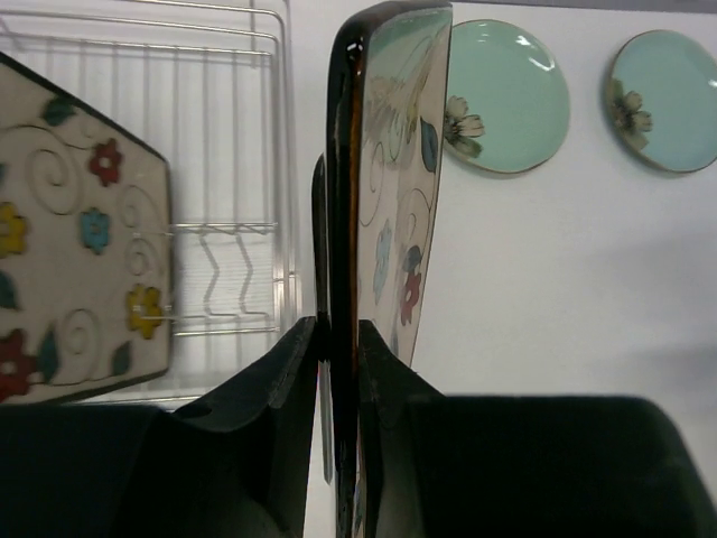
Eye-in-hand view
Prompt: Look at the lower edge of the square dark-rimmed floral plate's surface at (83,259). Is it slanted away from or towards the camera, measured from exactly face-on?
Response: towards the camera

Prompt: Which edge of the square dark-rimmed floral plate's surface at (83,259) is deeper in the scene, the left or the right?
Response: the right edge

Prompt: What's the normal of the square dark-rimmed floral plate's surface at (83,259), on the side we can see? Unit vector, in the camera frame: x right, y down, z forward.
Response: (0.99, -0.09, -0.09)

